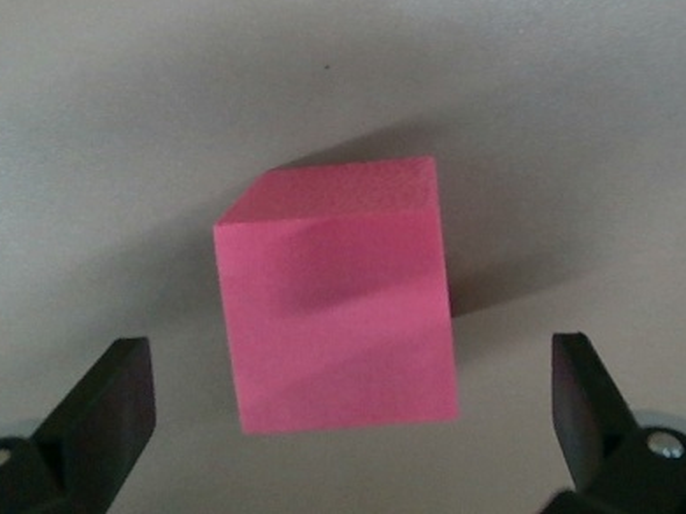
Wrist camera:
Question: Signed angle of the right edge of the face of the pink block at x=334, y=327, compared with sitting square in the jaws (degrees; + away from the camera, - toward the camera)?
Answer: -3

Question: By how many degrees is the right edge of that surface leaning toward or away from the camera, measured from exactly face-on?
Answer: toward the camera by 8 deg

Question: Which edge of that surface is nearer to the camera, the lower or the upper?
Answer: the upper edge

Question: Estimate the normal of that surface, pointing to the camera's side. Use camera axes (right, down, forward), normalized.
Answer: x=-0.12, y=0.33, z=-0.94

